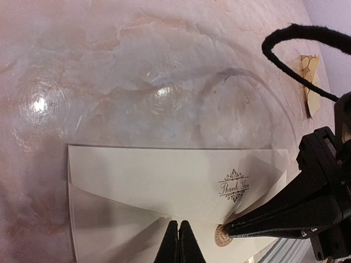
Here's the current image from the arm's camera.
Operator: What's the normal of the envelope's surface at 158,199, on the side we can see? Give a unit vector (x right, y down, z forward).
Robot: (0.57, -0.07, -0.82)
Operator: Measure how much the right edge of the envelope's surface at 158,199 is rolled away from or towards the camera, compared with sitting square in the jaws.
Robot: away by 35 degrees
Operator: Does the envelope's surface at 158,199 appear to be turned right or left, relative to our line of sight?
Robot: right
